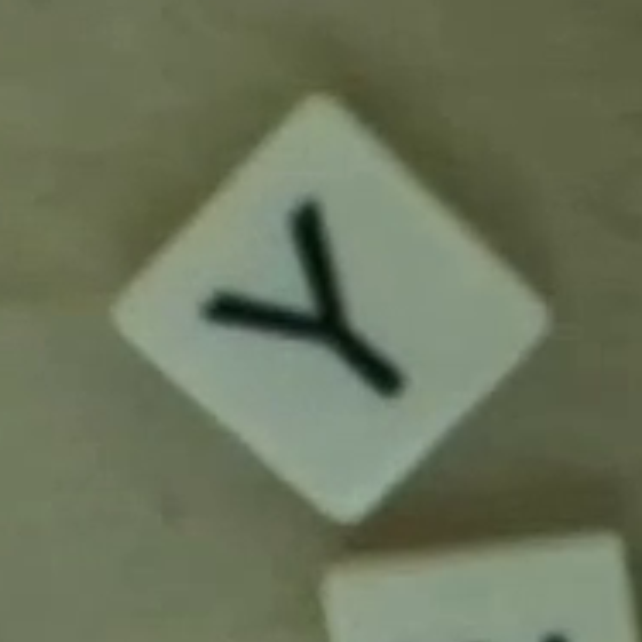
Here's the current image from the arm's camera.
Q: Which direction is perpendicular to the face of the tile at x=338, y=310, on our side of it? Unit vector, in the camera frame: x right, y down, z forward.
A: [-0.18, 0.22, -0.96]
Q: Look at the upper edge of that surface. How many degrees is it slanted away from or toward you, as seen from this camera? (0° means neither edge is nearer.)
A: 13° toward
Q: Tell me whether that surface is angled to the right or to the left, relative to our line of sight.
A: left
